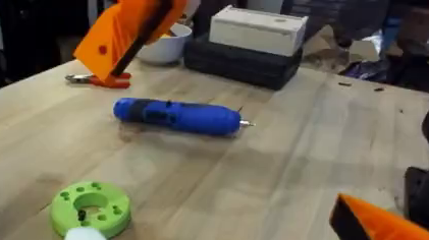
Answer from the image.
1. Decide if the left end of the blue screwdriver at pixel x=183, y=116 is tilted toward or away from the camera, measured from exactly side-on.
away
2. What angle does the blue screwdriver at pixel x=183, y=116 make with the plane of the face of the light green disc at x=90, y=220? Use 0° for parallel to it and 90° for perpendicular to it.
2°
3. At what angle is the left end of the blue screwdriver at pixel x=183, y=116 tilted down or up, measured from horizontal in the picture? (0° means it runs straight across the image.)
7° up
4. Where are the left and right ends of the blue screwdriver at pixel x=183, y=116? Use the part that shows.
x=113, y=107 and x=253, y=125
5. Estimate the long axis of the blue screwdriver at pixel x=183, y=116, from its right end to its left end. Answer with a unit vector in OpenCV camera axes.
(-0.99, -0.14, 0.08)
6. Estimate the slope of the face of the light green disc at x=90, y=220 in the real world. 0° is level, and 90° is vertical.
0°
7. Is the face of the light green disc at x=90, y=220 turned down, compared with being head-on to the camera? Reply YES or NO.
NO
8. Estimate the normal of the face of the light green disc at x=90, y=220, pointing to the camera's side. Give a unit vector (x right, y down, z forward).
(0.12, -0.90, -0.43)
